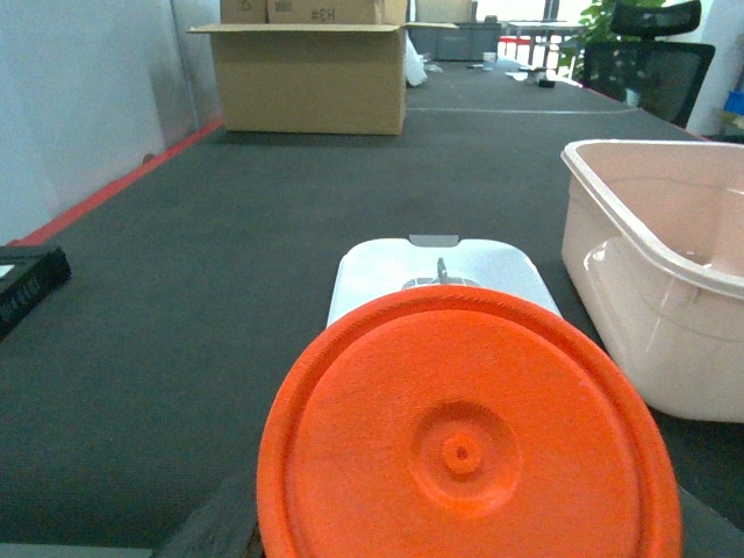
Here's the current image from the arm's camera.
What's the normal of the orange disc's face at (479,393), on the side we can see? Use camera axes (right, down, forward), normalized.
(-0.03, -0.23, -0.97)
